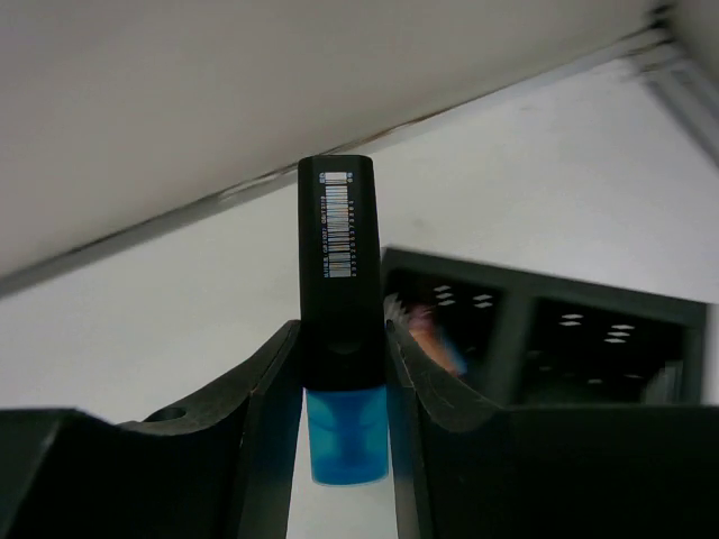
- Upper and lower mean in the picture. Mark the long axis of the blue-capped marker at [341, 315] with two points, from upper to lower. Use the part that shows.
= [331, 156] and [352, 484]
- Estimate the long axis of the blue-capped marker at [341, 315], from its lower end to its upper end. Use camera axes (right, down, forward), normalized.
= (-0.06, -1.00, -0.01)
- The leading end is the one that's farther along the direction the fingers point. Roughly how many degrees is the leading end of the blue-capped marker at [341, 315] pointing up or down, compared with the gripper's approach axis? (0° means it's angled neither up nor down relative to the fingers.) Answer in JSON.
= {"direction": "up", "degrees": 41}
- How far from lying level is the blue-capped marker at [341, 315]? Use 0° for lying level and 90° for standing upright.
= 29°
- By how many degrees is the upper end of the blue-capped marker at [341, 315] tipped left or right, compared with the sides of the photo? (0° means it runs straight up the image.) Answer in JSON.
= {"direction": "left", "degrees": 4}
